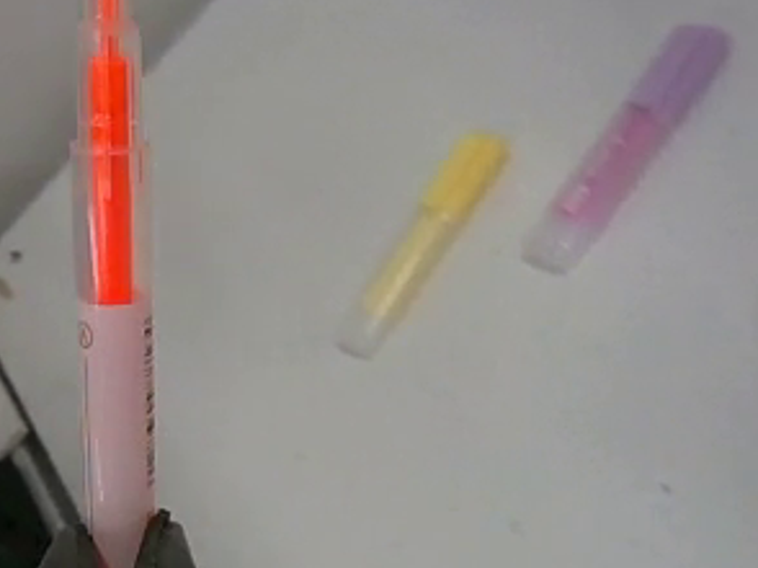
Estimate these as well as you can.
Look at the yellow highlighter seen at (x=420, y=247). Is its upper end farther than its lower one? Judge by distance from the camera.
Yes
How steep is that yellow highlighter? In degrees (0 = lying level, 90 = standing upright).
4°
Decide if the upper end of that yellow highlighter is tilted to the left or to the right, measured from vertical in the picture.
Right
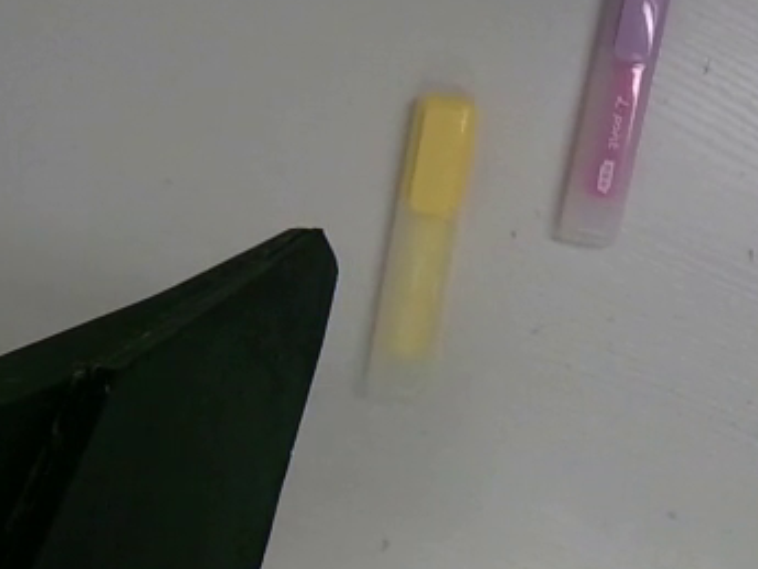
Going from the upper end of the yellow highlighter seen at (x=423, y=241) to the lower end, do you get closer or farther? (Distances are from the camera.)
Farther
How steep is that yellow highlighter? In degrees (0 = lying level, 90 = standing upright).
4°
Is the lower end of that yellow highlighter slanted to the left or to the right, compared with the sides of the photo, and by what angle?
Left by 10°
